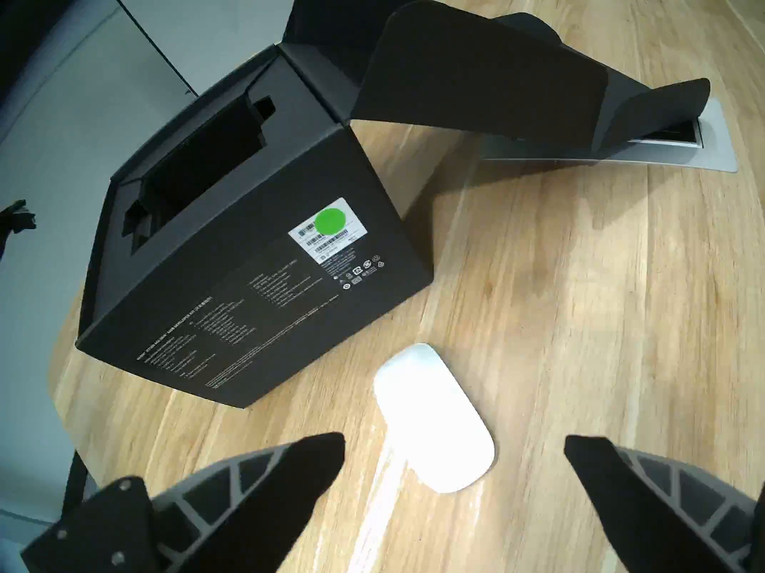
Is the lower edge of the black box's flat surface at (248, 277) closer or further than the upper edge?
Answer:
further
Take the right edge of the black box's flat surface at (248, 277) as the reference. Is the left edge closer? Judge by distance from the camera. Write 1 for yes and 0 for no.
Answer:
1
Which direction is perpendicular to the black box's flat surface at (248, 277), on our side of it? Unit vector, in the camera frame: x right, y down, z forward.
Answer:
[0.37, 0.65, -0.66]
